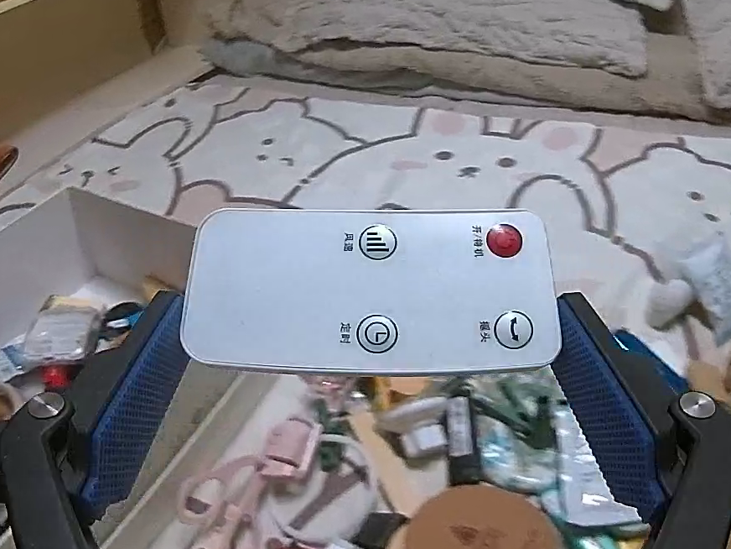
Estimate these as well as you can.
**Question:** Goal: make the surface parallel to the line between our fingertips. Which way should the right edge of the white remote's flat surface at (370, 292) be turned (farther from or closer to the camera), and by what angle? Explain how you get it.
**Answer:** Normal (right, down, forward): [-0.02, -0.33, -0.94]
Line between the fingertips: [1.00, 0.00, -0.01]
Result: turn it 1° farther from the camera

